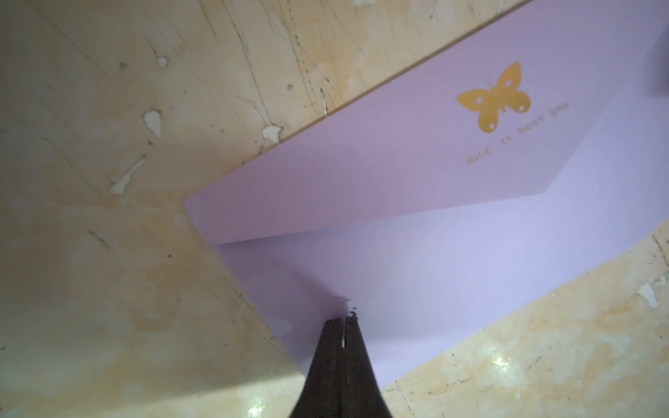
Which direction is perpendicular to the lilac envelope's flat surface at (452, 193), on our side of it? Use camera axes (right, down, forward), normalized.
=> x=0.15, y=0.27, z=-0.95
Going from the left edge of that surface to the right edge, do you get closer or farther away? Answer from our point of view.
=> Farther away.
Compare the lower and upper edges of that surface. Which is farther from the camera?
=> Lower.
